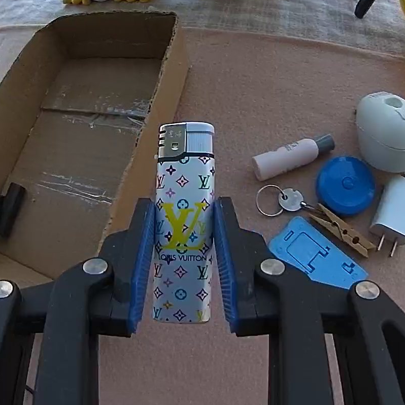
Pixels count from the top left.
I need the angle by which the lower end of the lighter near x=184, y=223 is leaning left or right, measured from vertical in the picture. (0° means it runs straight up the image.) 1° left
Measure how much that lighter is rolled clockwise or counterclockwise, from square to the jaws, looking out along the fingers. 1° clockwise
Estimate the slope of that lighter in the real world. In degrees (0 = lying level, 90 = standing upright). 15°
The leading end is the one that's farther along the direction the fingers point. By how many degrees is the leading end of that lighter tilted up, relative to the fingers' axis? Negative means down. 58
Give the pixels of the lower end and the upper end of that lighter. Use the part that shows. x=182, y=323 and x=185, y=122
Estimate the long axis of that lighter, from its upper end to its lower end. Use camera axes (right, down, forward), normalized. (0.00, 1.00, -0.06)
